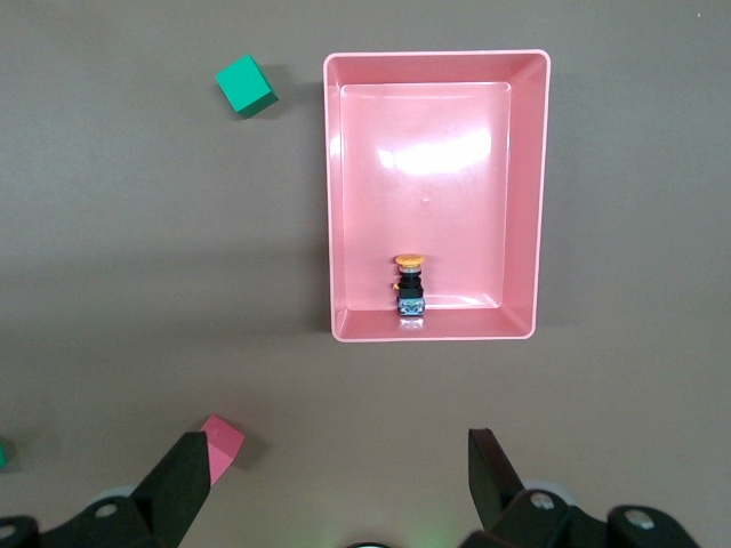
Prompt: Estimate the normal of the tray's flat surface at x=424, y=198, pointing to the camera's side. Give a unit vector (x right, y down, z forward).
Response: (-0.02, 0.21, -0.98)

